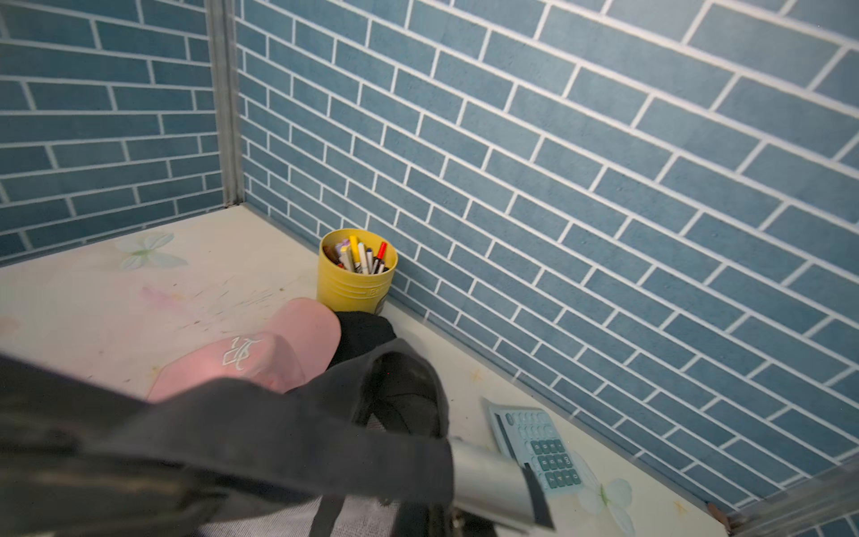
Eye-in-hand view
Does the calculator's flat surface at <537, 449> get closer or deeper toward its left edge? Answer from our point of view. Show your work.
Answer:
Normal (right, down, forward): [0.41, -0.75, -0.53]
Result: closer
